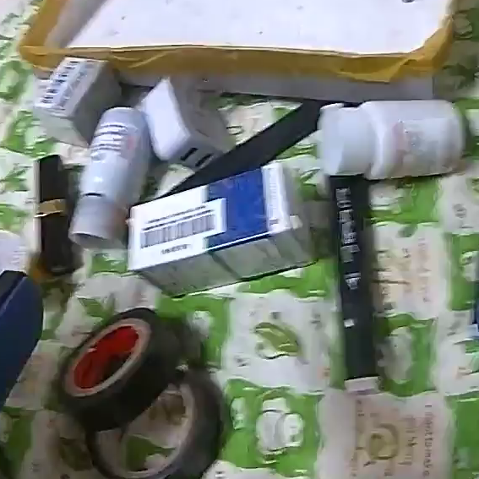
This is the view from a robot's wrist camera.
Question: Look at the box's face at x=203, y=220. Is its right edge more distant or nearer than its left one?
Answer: nearer

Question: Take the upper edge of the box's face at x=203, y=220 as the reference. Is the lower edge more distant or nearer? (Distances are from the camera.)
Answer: nearer

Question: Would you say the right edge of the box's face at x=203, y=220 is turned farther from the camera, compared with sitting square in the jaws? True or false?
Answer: false

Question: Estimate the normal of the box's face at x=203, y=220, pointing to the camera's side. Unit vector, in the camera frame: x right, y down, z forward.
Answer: x=-0.42, y=-0.35, z=-0.84

